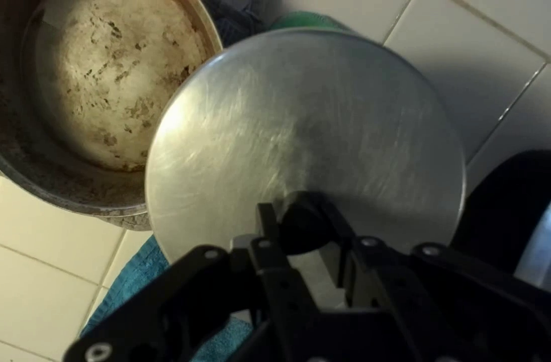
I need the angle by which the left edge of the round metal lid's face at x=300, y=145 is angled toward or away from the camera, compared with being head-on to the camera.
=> toward the camera by 7 degrees
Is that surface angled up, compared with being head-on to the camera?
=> no
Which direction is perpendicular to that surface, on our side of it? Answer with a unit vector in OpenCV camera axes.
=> [0.05, 0.30, -0.95]
